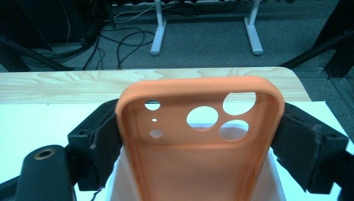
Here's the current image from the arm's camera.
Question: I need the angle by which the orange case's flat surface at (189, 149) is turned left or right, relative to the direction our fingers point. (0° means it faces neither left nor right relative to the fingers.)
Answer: 1° left.

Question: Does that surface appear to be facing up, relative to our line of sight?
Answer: No.

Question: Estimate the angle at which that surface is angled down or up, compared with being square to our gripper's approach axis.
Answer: 9° down.

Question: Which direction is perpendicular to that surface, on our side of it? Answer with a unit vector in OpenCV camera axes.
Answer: (-0.02, 0.46, -0.89)

